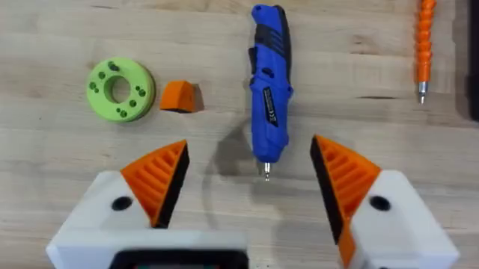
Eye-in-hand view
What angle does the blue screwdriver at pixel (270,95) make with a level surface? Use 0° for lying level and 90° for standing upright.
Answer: 3 deg
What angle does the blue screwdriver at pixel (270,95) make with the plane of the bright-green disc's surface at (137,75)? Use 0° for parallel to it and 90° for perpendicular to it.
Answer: 3 deg
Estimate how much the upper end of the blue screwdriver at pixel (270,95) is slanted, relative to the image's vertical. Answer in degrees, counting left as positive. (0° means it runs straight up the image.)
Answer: -1
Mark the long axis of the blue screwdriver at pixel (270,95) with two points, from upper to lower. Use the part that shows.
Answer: (271,4) and (268,180)
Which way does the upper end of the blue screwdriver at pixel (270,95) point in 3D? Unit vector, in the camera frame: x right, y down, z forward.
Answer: x=0.02, y=-1.00, z=0.03
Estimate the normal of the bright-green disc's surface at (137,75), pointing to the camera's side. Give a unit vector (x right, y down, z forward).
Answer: x=-0.05, y=0.02, z=-1.00
